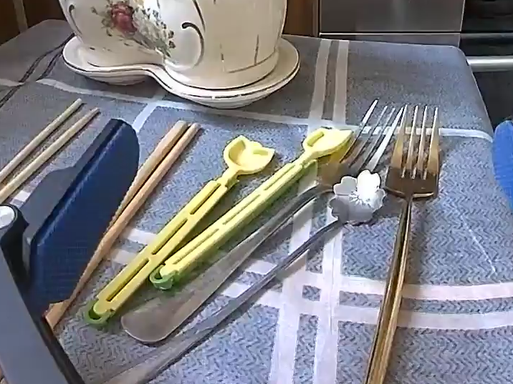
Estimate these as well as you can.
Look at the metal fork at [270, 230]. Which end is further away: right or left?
Right

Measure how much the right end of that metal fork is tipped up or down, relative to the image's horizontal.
40 degrees up

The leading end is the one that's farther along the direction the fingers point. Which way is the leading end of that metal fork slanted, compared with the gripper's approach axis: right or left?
Right

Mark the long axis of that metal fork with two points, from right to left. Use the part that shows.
[402, 109] and [130, 336]

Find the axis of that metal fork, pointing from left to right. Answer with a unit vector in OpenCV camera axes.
[0.68, -0.54, 0.49]

